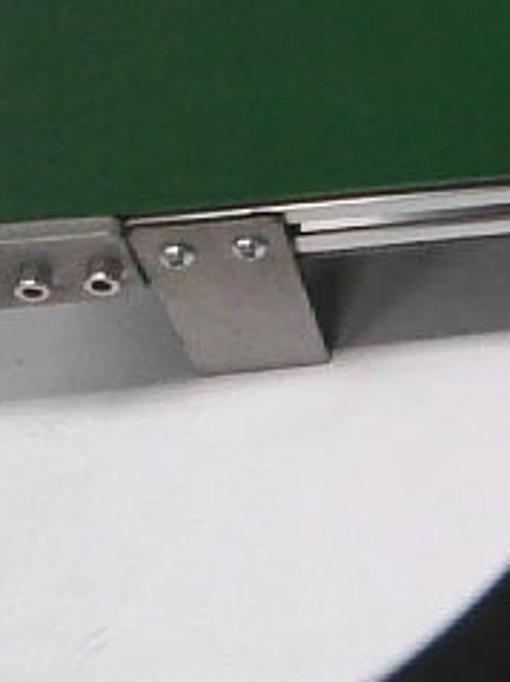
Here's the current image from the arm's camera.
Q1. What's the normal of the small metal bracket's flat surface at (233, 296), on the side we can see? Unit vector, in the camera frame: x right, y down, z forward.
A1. x=-0.02, y=0.87, z=-0.50

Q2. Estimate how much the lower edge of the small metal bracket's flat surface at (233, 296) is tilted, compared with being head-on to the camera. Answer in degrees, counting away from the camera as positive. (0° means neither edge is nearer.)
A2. 59

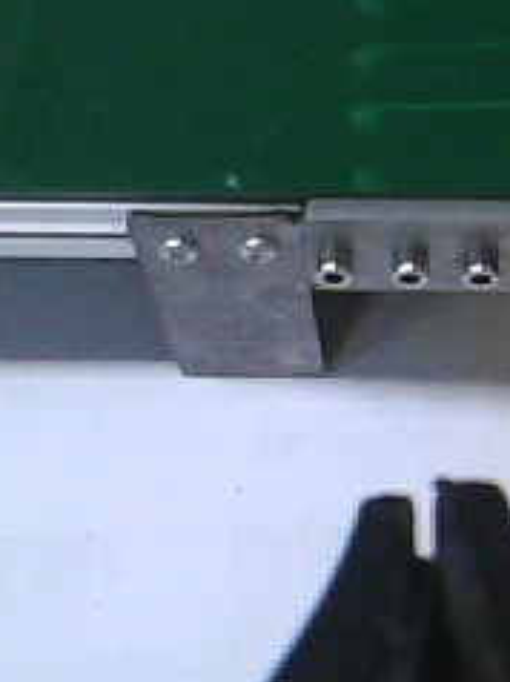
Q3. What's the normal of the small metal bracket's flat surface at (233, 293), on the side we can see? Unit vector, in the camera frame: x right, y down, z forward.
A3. x=-0.08, y=0.90, z=-0.44

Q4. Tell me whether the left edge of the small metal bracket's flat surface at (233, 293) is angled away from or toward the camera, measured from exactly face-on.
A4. Away from the camera

